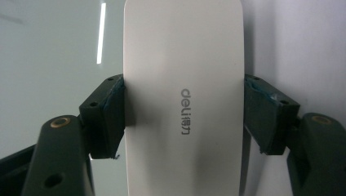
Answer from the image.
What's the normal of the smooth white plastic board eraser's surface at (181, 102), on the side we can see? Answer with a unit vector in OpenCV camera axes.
(-0.01, 0.02, -1.00)
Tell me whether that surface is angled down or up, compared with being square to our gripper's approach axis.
up
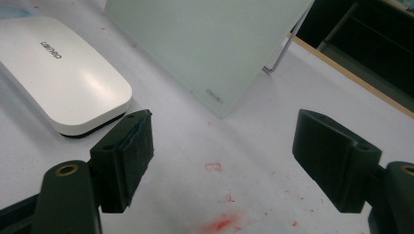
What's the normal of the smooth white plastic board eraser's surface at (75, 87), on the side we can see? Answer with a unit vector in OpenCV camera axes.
(0.42, -0.54, -0.73)
